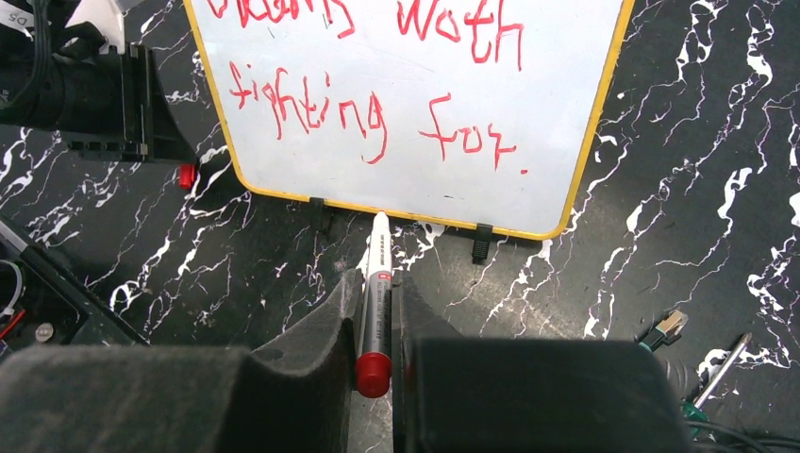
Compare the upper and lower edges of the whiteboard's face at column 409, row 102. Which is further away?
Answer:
Lower
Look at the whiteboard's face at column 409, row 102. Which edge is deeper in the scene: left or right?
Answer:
Left
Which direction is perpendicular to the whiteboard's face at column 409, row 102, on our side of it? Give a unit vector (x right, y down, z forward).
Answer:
x=-0.28, y=0.60, z=-0.75
